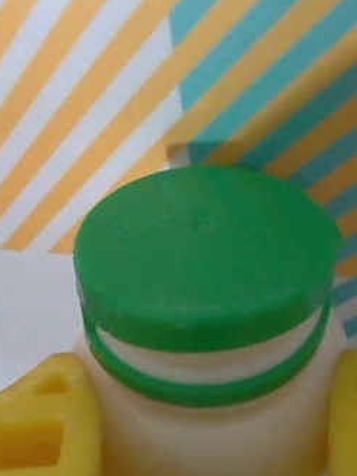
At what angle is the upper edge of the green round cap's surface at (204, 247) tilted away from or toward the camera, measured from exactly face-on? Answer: 49 degrees away from the camera
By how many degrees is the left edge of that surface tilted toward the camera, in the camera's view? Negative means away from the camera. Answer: -3
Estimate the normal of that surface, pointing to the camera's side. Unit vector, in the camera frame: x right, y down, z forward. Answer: x=-0.06, y=-0.76, z=-0.64
